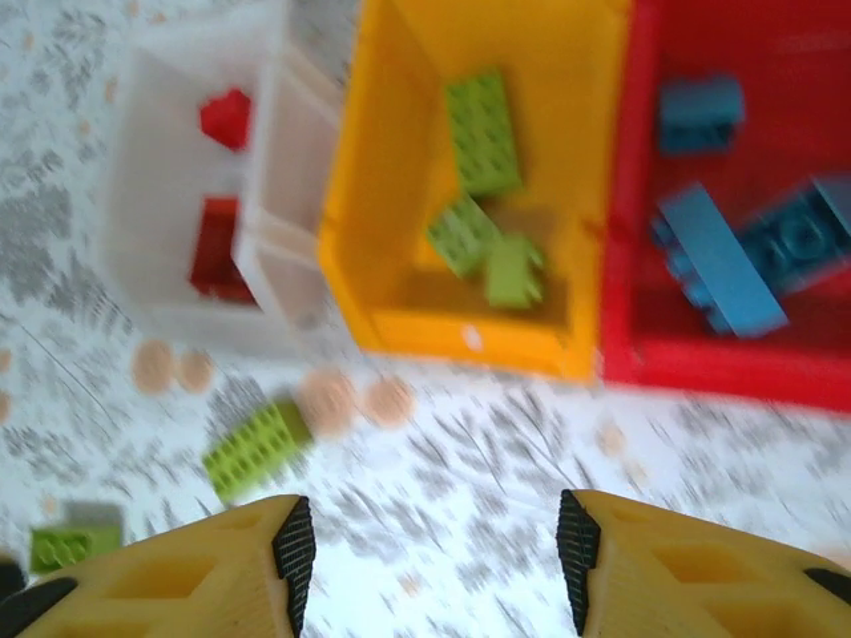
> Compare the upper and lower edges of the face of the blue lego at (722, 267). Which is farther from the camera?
the upper edge
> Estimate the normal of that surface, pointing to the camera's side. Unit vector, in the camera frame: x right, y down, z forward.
[-0.36, -0.13, -0.92]
